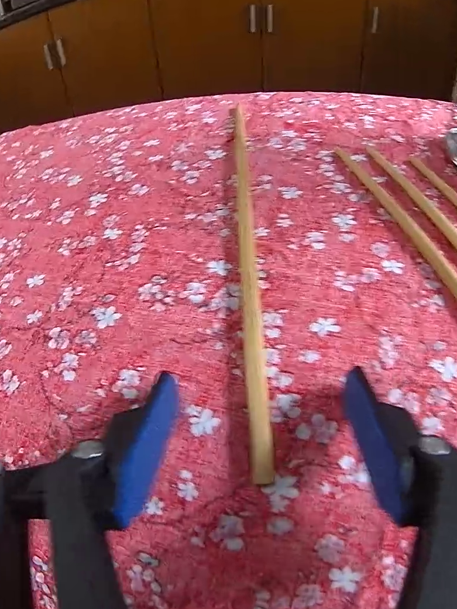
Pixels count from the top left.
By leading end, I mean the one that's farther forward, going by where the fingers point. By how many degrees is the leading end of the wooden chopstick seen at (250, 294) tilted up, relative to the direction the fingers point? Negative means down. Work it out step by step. Ends: upper (237, 104); lower (265, 484)
Axis, lower to upper (right, down, forward): (-0.02, -0.81, 0.58)
Fingers: (0.08, -0.31, 0.95)
Result: 36
